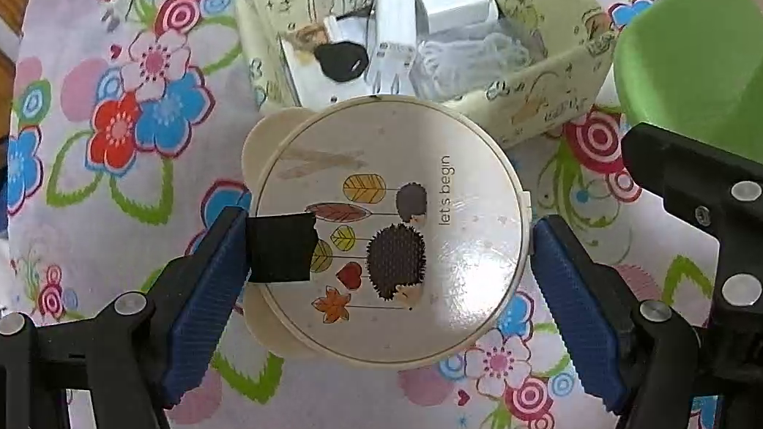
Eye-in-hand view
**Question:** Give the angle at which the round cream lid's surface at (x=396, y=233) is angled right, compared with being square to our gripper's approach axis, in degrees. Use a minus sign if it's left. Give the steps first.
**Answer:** Normal (right, down, forward): (0.01, -0.05, -1.00)
Fingers: (0.01, -0.51, 0.86)
Result: 1

